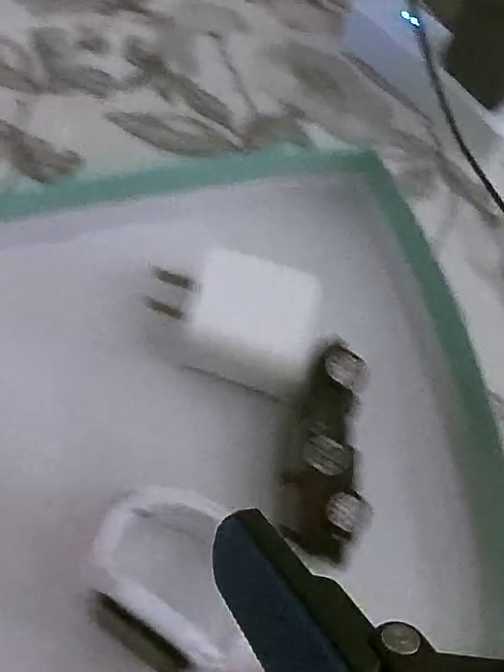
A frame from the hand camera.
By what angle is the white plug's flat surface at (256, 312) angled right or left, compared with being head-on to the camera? right by 14 degrees
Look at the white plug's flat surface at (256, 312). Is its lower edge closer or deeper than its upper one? closer
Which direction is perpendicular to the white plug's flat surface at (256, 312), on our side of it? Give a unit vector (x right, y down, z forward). (0.21, -0.41, -0.89)
